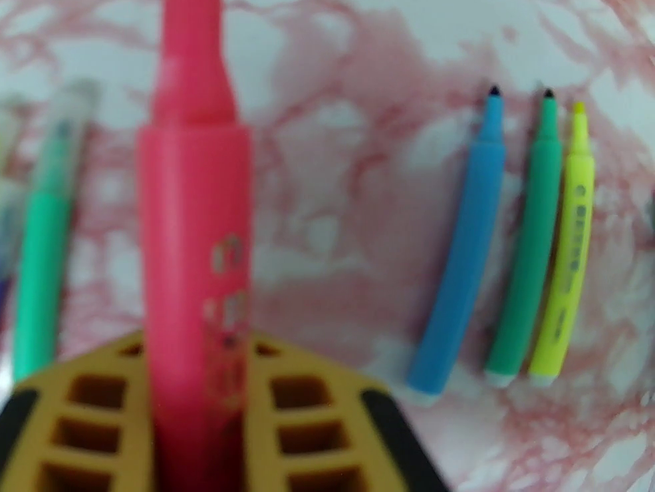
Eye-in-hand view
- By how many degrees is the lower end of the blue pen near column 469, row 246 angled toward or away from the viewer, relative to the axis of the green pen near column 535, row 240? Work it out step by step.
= Ends: lower column 415, row 398; upper column 496, row 86
Axis, upper to lower (right, down, forward): [-0.29, 0.96, -0.03]
Other ends: lower column 494, row 386; upper column 549, row 89
Other axis, upper to lower: [-0.26, 0.96, -0.05]
Result: Away from the viewer by 1 degree
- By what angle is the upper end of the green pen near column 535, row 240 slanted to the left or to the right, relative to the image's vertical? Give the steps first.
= Ends: upper column 549, row 89; lower column 494, row 386
Result: To the right by 10 degrees
